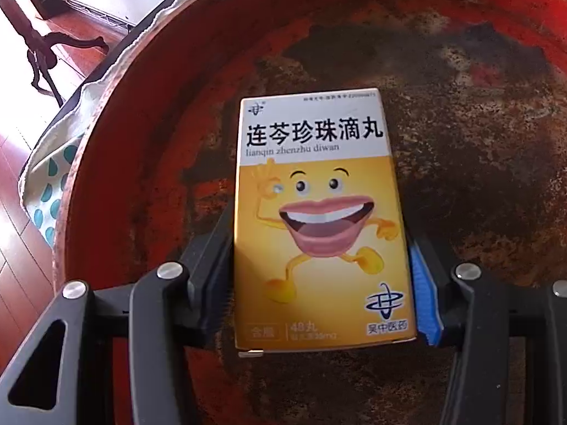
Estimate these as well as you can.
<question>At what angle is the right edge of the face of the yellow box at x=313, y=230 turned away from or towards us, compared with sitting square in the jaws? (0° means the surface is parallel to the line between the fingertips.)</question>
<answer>2° towards.</answer>
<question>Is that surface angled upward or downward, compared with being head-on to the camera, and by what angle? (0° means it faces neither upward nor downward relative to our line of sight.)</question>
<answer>12° up.</answer>
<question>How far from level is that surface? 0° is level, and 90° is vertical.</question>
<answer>2°.</answer>
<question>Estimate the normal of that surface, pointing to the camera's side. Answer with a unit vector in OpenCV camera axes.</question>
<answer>x=-0.11, y=-0.26, z=-0.96</answer>
